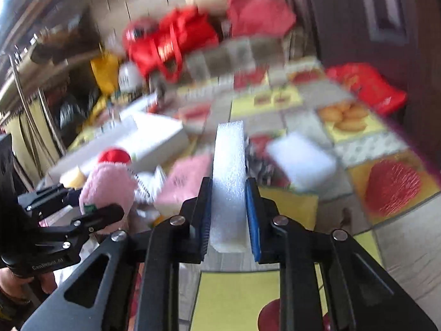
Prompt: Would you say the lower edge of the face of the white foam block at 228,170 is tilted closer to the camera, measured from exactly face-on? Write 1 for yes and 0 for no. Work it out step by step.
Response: Normal (right, down, forward): x=-0.18, y=-0.55, z=-0.82
Result: 1

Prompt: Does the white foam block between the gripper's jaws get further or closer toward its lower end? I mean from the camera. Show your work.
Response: Ends: lower 228,252; upper 229,120
Axis, upper to lower (right, down, forward): x=-0.04, y=0.85, z=-0.52
Result: closer

